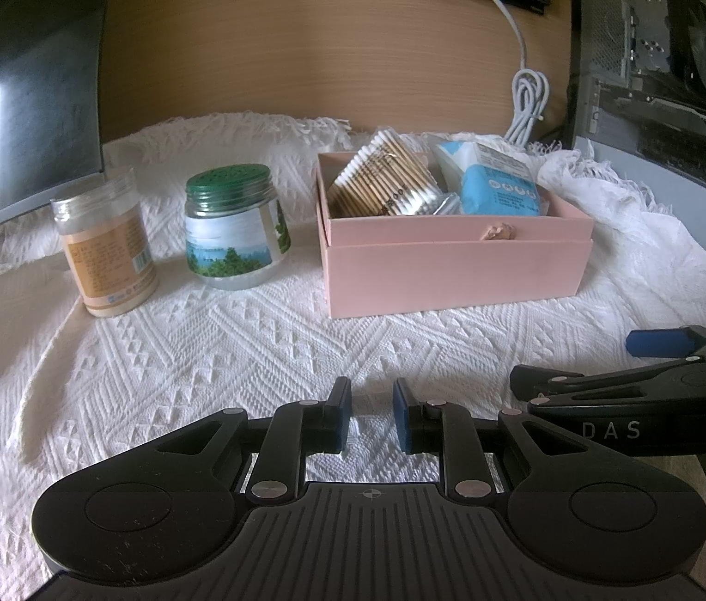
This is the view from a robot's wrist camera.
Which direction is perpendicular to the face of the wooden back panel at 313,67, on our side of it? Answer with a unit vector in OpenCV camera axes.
x=0.12, y=0.57, z=-0.82
